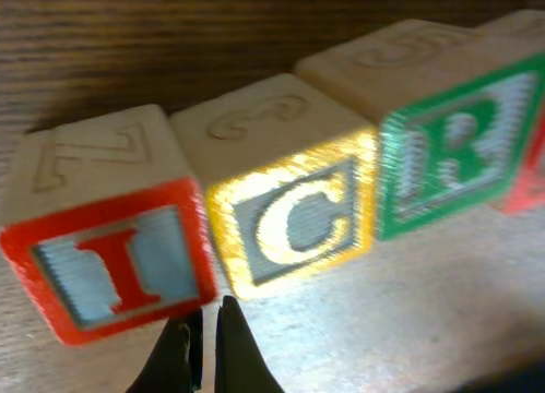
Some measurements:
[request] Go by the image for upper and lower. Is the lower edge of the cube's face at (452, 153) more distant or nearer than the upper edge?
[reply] More distant
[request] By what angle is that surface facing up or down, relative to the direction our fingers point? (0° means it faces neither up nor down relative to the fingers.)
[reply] Down by 8 deg
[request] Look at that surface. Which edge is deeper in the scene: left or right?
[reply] Right
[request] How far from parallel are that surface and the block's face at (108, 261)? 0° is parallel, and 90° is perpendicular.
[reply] 2 deg
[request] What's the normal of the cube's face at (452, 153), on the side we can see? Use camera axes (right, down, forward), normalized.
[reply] (0.41, 0.54, -0.74)
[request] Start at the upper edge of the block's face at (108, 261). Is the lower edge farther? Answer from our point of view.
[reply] Yes
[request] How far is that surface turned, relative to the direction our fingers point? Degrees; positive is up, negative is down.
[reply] -8
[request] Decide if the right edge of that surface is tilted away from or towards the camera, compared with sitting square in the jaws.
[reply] Away
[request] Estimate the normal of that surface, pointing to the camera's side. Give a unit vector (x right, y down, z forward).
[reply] (0.38, 0.54, -0.75)
